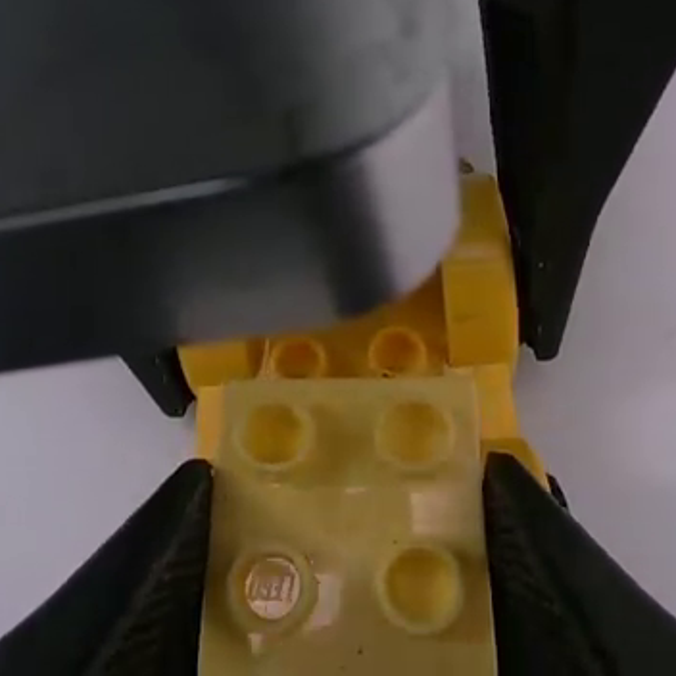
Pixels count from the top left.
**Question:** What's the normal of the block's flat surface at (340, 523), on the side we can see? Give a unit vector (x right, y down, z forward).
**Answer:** [-0.04, -0.38, -0.92]

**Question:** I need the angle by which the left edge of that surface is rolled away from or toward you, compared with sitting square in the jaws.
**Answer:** 1 degree away.

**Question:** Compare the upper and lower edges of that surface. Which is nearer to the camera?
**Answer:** Lower.

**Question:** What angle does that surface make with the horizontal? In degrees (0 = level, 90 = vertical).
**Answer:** 4 degrees.

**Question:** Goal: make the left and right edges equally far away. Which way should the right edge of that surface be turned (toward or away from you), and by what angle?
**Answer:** Turn it 2 degrees away from me.

